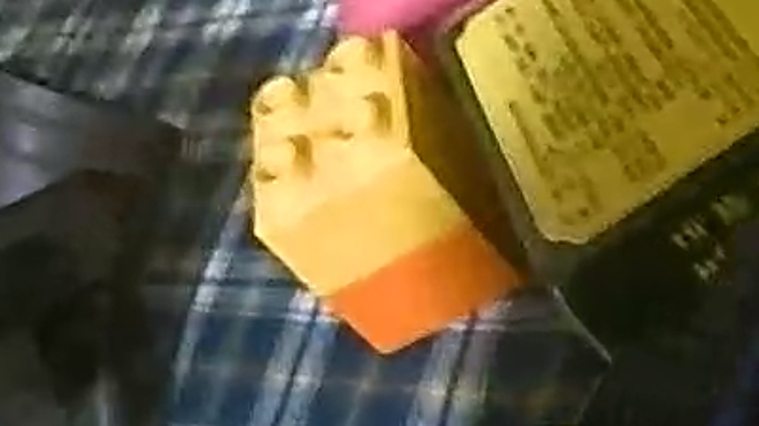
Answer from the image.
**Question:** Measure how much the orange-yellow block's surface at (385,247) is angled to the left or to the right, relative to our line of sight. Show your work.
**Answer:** Normal (right, down, forward): x=0.06, y=0.71, z=-0.70
Result: to the right by 6°

